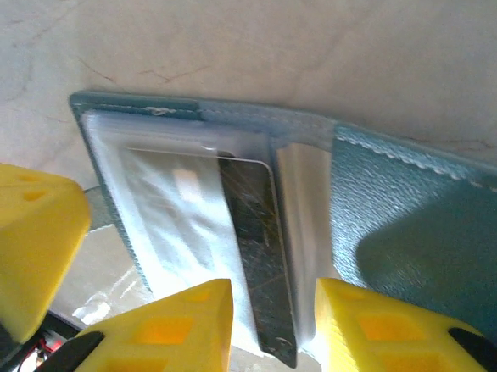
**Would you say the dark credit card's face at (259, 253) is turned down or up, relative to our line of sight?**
down

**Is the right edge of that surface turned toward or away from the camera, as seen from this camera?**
toward

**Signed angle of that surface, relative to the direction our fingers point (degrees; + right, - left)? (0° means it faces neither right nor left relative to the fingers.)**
-21

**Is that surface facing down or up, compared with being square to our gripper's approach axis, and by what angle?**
3° down

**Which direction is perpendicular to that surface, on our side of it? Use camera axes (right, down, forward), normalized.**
[-0.41, 0.49, -0.77]

